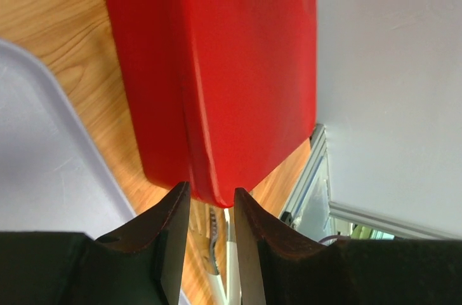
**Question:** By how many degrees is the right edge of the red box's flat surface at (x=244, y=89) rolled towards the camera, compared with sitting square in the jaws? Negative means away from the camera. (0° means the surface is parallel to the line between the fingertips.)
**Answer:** -51

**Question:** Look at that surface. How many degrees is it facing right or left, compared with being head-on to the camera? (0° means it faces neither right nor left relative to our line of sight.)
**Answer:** right by 57°

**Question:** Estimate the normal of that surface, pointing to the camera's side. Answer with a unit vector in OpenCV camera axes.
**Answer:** [0.81, 0.16, -0.57]

